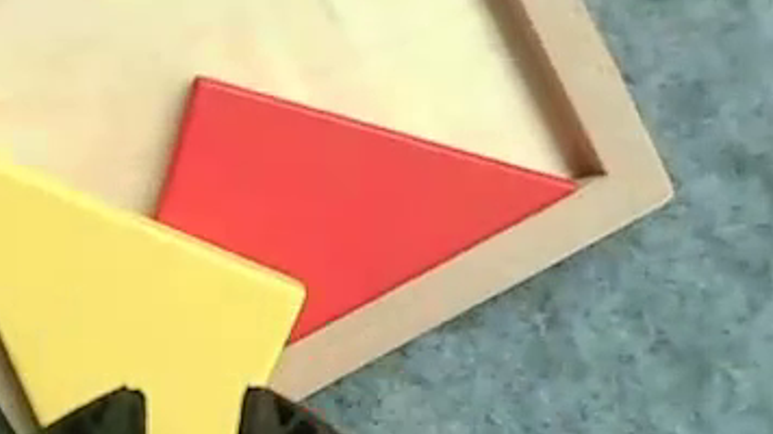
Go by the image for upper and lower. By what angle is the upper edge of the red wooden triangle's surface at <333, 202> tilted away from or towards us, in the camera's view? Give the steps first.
Normal (right, down, forward): (0.22, 0.14, -0.97)
Result: 7 deg towards

